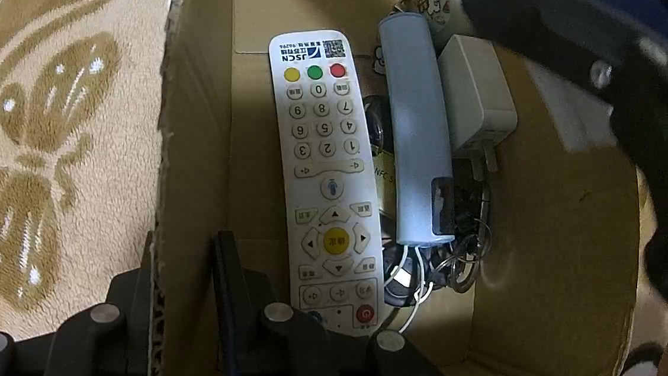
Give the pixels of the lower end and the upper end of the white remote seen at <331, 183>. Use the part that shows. <336, 337> and <308, 29>
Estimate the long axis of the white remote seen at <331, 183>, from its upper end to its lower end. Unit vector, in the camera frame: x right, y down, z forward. x=0.10, y=0.99, z=-0.13
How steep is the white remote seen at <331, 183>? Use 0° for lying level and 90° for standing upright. 4°
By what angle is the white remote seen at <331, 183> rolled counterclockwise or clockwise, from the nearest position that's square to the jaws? 2° CCW
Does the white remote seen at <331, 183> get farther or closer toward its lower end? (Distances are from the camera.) Closer
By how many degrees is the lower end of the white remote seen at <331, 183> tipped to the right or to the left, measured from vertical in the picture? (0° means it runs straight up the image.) 5° right
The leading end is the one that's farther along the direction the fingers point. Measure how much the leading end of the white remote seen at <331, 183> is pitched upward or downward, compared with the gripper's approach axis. 60° up
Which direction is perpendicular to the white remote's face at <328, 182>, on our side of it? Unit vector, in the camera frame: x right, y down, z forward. x=0.08, y=-0.14, z=-0.99
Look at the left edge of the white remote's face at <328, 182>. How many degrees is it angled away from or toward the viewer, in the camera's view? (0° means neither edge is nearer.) 4° toward
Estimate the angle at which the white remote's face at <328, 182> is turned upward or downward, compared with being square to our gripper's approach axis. 30° up
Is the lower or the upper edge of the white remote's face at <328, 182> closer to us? Lower
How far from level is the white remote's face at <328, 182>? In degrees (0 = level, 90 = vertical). 5°
